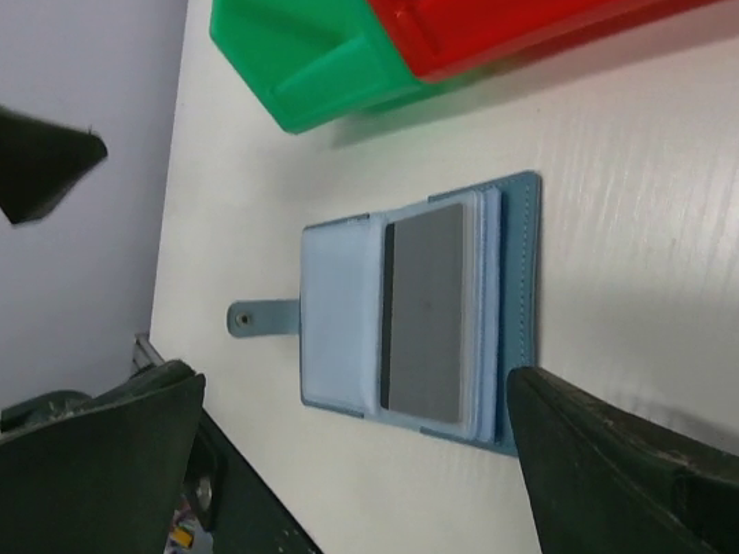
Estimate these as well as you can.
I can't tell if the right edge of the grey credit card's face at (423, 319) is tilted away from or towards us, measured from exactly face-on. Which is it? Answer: towards us
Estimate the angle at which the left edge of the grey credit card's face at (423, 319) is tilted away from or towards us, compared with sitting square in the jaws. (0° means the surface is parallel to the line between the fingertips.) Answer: 57° away from us
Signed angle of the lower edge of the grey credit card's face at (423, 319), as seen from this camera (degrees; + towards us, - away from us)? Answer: 5
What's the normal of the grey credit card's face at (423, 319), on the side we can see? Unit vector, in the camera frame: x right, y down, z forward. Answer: x=-0.83, y=-0.10, z=-0.55
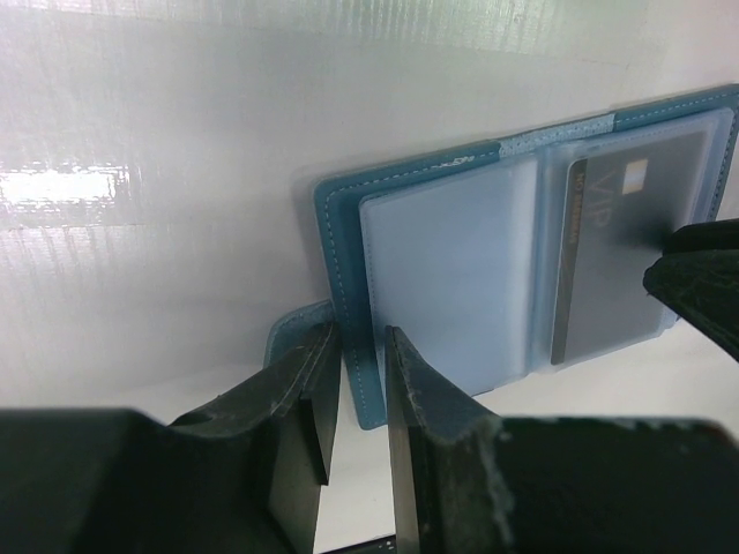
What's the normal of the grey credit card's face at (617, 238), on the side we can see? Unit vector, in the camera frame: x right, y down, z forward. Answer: x=0.29, y=0.46, z=-0.84
